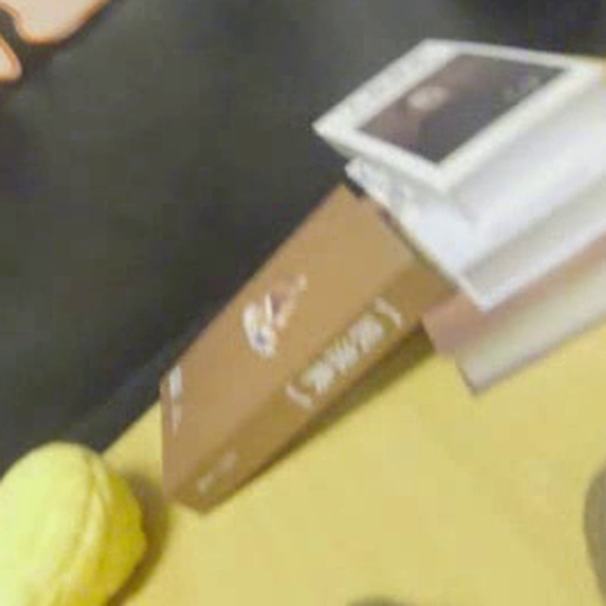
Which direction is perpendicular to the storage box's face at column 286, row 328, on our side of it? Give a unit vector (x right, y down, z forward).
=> (-0.76, -0.53, -0.38)
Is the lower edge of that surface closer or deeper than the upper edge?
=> Closer
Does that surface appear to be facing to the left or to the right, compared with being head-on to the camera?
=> Left
